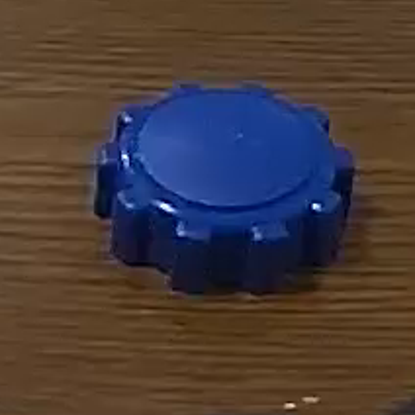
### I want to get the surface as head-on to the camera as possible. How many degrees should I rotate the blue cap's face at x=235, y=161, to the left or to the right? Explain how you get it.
Normal (right, down, forward): [0.07, -0.73, -0.68]
Result: turn it left by 7°

